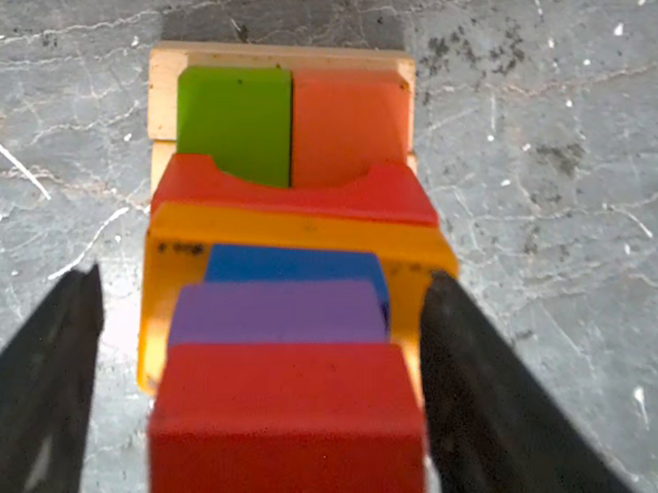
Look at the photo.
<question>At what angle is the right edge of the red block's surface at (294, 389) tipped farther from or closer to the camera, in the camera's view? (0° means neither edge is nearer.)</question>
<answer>closer to the camera by 1°</answer>
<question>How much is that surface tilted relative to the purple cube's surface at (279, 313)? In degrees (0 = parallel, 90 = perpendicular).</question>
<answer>1°</answer>
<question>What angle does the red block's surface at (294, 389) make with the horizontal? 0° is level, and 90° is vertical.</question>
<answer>85°</answer>
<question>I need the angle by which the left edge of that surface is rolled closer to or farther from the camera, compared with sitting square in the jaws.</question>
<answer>farther from the camera by 2°</answer>
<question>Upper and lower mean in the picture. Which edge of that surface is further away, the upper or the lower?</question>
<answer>the upper edge</answer>
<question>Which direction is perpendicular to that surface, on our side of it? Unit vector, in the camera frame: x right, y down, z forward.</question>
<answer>x=0.00, y=-0.86, z=-0.50</answer>
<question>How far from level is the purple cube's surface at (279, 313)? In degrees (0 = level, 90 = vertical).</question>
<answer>86°</answer>
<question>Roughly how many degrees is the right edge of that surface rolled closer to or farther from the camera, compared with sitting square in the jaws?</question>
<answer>closer to the camera by 1°</answer>
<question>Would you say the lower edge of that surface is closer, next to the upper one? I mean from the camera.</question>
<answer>yep</answer>
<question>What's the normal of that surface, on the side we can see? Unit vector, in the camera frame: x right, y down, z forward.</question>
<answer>x=0.02, y=-0.87, z=-0.49</answer>
